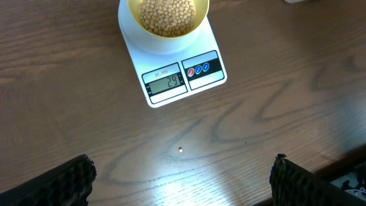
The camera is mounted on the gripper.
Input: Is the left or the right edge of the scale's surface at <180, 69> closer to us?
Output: left
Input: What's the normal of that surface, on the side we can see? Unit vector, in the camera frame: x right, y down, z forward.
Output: [0.15, 0.07, -0.99]
